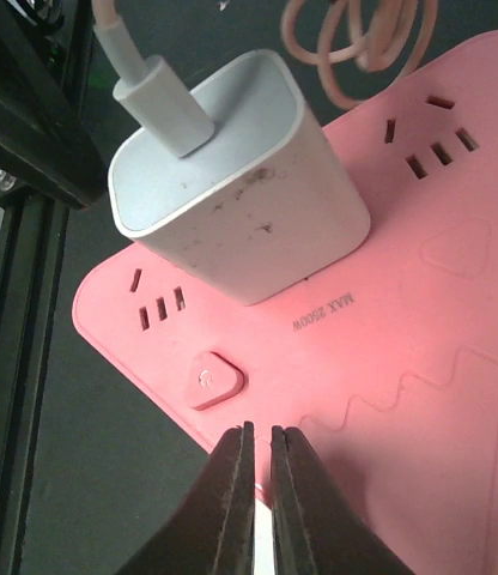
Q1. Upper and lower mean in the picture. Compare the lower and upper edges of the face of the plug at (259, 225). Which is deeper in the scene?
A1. The lower edge.

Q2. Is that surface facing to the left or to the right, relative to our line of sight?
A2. To the right.

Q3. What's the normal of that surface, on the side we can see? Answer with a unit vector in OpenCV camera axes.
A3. x=0.28, y=0.80, z=-0.53

